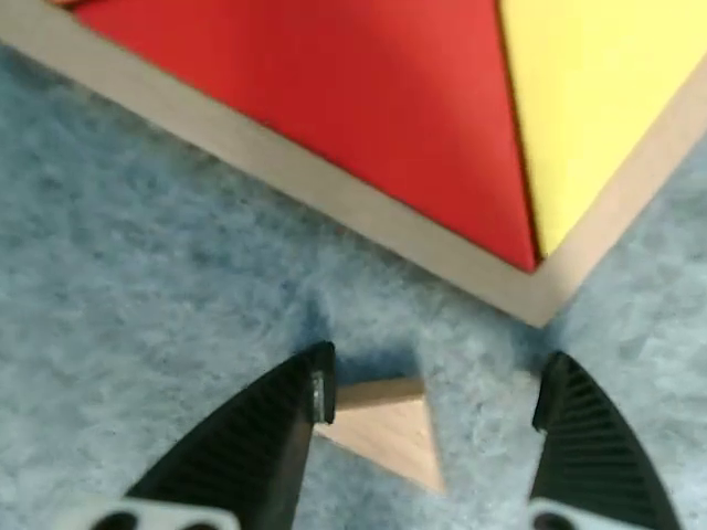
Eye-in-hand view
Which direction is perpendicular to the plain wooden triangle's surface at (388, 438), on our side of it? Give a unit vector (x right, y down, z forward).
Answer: x=-0.06, y=0.52, z=-0.85
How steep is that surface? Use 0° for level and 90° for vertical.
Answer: 9°
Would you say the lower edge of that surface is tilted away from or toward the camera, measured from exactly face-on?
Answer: away
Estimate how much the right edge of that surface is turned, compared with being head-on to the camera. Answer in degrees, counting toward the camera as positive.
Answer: 0
